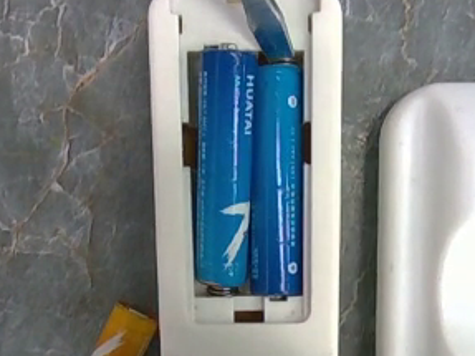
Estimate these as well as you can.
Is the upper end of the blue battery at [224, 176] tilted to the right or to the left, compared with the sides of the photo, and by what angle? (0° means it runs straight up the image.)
right by 1 degree
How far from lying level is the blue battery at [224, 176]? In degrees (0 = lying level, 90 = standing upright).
1 degree
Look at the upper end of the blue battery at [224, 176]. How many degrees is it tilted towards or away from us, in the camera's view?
away by 6 degrees
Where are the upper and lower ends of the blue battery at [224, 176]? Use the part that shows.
[225, 48] and [223, 293]
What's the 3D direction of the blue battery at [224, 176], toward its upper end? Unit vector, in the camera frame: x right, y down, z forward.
x=0.02, y=-1.00, z=0.09
